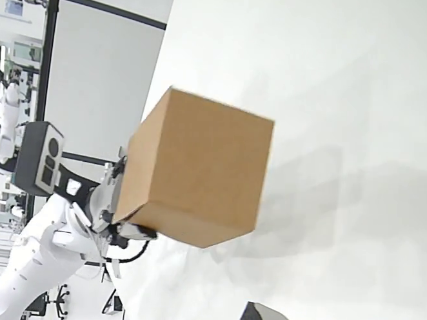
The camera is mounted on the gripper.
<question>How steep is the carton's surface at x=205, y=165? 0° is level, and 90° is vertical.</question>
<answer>74°</answer>
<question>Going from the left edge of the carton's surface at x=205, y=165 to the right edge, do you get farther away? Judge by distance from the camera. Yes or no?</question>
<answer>yes</answer>
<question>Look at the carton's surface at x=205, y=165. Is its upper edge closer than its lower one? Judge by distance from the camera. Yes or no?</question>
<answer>no</answer>
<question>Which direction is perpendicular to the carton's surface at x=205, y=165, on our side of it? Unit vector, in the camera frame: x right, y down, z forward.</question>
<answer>[0.30, -0.30, -0.90]</answer>
